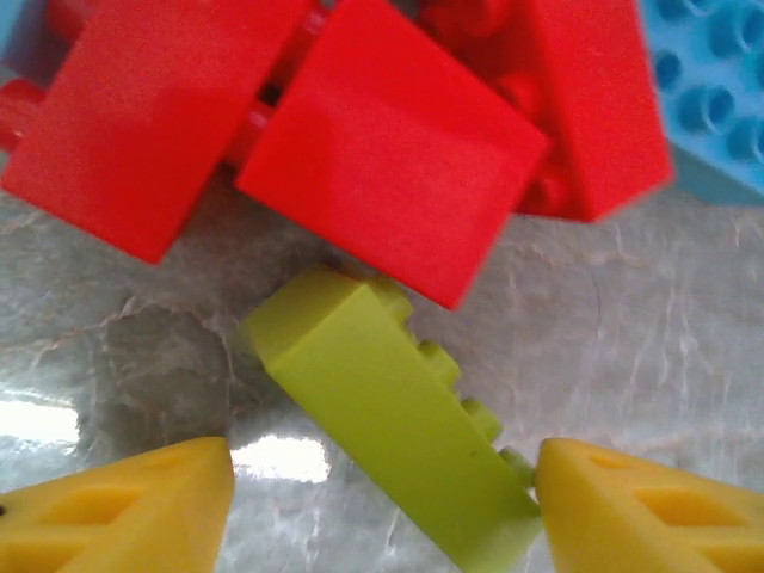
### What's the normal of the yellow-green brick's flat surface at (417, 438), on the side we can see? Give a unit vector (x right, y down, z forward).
[0.30, 0.18, -0.94]

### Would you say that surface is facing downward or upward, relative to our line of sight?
Down

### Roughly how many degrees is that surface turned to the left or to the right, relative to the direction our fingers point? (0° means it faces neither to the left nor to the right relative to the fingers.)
Right by 19 deg

